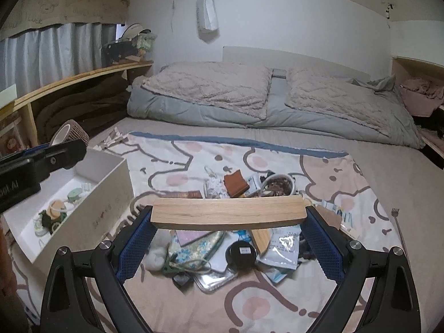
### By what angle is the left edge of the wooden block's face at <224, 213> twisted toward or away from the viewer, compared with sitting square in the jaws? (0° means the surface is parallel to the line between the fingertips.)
toward the viewer by 2 degrees

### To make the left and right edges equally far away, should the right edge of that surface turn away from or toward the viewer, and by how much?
turn it toward the viewer by 1 degree

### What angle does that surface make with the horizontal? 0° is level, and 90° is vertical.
20 degrees

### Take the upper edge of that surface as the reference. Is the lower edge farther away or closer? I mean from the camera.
closer

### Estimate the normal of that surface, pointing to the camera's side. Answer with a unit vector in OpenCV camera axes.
[0.00, -0.61, -0.80]

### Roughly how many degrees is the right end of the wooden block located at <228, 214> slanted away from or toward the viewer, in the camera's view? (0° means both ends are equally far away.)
away from the viewer by 3 degrees

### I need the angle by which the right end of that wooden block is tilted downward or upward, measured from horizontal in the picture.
upward by 1 degree

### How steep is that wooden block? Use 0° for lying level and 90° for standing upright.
1 degree

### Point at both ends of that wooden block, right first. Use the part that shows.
<305, 209> and <151, 212>

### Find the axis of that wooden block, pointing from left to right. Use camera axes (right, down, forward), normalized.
[1.00, -0.01, 0.01]

